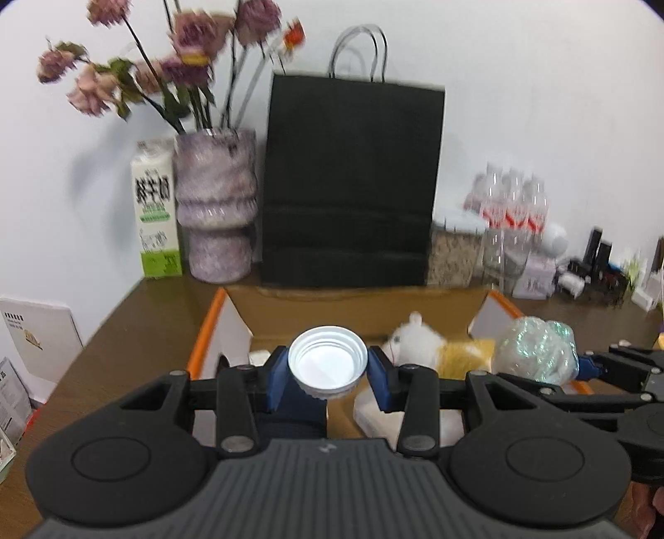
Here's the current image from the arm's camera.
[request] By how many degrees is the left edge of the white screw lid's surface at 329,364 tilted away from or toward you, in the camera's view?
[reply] Away by 1 degree
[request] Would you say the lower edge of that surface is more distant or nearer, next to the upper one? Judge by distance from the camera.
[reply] Nearer
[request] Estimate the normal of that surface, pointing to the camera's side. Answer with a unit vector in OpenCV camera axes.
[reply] (-0.01, -0.72, -0.69)
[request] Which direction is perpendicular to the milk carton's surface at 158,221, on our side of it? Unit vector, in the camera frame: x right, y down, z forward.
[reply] (0.32, 0.39, -0.86)
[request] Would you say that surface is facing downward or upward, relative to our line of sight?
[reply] Down
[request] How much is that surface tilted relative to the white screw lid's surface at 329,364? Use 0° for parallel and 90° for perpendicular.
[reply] 72 degrees
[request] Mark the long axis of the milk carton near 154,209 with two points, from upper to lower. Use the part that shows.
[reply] 150,139 and 164,278
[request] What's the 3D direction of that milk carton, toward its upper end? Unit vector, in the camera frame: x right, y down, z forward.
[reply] (0.04, -0.92, -0.39)
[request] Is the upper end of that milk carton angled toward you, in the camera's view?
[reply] Yes
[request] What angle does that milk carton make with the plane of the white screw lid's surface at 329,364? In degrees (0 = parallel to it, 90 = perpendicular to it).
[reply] 69 degrees
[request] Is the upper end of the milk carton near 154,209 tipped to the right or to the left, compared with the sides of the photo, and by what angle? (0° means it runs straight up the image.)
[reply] Left by 6 degrees
